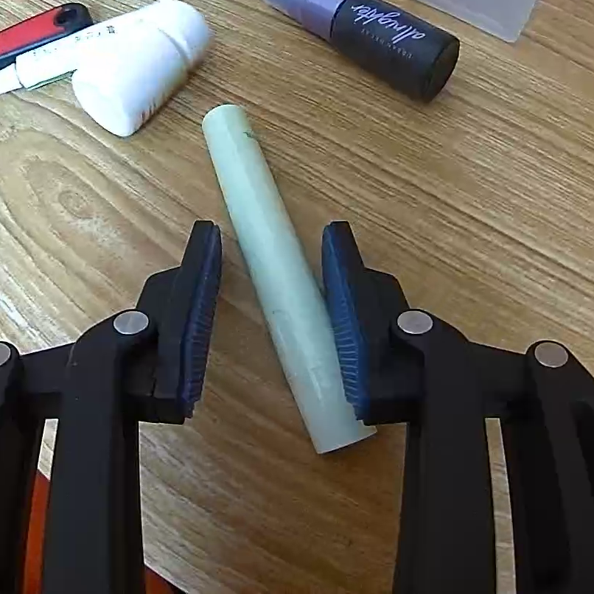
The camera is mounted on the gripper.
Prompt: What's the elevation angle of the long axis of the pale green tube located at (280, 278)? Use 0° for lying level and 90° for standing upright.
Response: 2 degrees

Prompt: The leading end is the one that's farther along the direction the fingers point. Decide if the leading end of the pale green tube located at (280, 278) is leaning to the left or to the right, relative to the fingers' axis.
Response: left

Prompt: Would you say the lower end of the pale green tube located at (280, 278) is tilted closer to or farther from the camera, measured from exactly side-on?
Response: closer

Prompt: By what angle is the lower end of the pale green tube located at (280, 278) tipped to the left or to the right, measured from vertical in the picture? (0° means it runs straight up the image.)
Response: right by 19 degrees

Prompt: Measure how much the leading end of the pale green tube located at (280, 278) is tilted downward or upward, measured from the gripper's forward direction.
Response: up by 33 degrees

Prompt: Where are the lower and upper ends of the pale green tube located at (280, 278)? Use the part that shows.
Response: (341, 447) and (223, 105)

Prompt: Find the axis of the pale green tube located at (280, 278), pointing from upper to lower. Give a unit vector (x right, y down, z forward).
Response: x=0.32, y=0.90, z=-0.31

